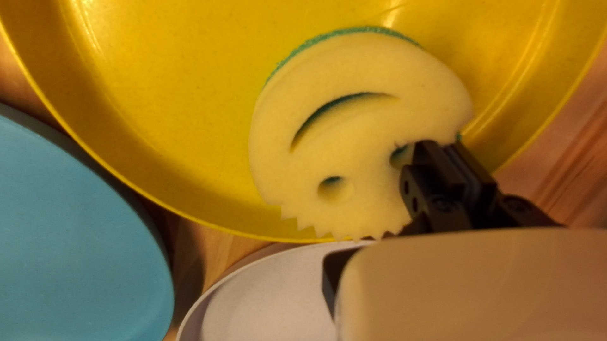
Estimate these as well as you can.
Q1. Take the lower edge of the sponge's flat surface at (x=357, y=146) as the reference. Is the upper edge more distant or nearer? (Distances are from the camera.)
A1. nearer

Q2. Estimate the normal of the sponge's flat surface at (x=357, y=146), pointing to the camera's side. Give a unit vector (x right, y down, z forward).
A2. x=0.01, y=0.50, z=-0.87

